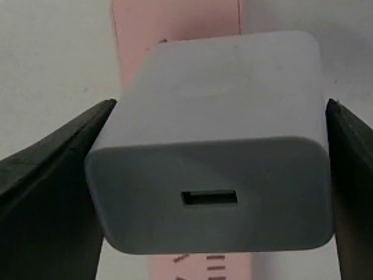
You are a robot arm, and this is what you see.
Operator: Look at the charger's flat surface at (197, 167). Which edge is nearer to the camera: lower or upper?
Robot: upper
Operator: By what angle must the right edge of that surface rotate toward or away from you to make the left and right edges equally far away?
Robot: turn it away from me by 9°
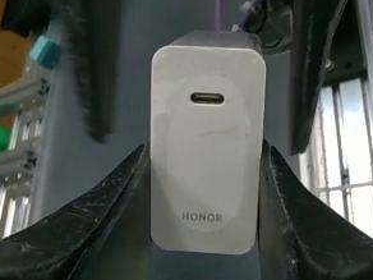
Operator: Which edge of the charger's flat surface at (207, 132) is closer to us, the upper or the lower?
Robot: upper
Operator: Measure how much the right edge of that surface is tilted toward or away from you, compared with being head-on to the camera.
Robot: toward by 5°
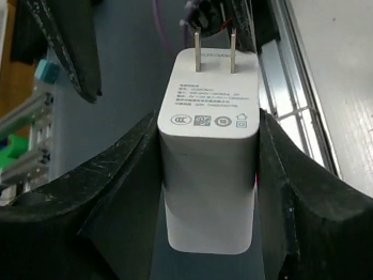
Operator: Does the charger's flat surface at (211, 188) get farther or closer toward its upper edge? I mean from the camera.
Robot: closer
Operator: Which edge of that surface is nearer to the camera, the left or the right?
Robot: right
